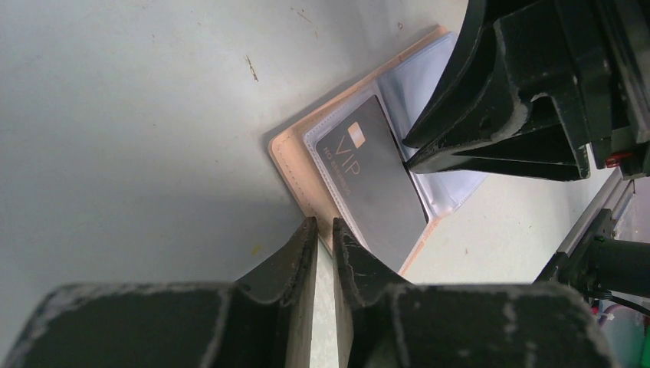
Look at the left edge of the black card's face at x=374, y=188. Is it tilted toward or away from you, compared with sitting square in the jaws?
toward me
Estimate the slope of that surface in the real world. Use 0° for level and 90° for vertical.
3 degrees
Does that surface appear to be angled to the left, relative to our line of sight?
no
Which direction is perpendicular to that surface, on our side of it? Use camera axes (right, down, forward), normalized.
x=0.64, y=-0.02, z=-0.76
